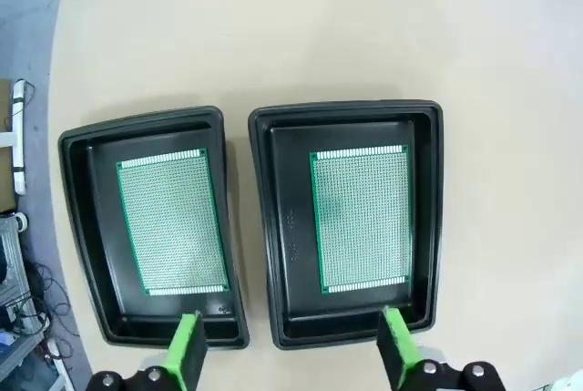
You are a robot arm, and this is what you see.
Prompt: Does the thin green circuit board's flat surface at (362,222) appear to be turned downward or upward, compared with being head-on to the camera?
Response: downward

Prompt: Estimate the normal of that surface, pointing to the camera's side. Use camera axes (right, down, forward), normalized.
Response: (0.05, 0.23, -0.97)

